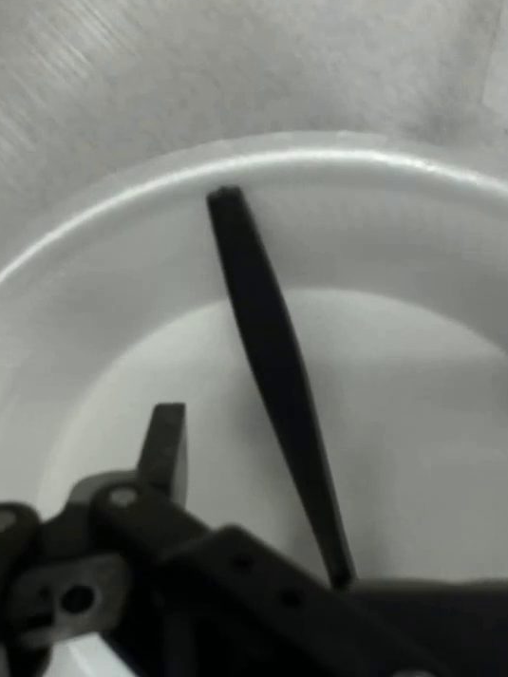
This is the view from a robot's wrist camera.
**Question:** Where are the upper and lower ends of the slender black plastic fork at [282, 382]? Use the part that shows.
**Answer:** [223, 188] and [345, 586]

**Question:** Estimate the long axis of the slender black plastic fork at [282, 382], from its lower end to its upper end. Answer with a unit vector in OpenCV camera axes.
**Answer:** (-0.28, -0.90, -0.33)

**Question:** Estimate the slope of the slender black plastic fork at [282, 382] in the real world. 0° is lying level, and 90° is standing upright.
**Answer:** 7 degrees

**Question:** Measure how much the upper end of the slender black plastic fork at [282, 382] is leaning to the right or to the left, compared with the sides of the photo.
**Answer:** 17 degrees left

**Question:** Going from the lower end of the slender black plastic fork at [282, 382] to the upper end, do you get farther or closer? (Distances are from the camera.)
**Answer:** Closer

